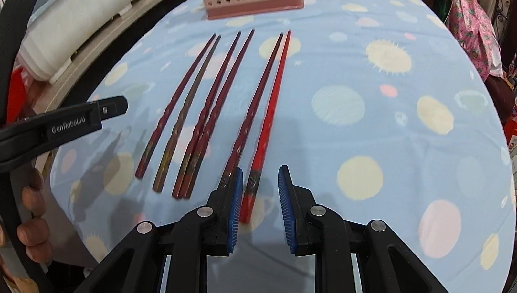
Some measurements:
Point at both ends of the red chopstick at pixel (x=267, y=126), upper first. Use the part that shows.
(x=289, y=30) and (x=243, y=222)
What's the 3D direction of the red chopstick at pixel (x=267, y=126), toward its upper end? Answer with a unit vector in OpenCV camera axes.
x=0.22, y=-0.87, z=0.45
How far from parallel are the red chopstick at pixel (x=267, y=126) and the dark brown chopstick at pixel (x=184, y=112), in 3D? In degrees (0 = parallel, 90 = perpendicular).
6 degrees
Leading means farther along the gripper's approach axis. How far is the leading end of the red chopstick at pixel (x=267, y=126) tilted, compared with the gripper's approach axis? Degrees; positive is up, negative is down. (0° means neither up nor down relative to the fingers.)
41
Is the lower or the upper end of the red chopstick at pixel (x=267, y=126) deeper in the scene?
the upper end
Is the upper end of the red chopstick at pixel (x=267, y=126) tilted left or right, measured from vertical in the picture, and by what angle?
right by 14 degrees
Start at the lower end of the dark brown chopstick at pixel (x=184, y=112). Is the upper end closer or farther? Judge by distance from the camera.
farther
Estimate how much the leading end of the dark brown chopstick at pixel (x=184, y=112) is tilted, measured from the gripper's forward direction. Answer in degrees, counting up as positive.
40
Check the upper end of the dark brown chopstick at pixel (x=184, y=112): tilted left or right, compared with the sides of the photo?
right
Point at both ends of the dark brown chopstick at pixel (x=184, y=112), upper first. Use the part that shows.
(x=220, y=35) and (x=156, y=191)
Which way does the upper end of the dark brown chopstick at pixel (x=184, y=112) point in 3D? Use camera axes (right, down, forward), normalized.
x=0.12, y=-0.87, z=0.48
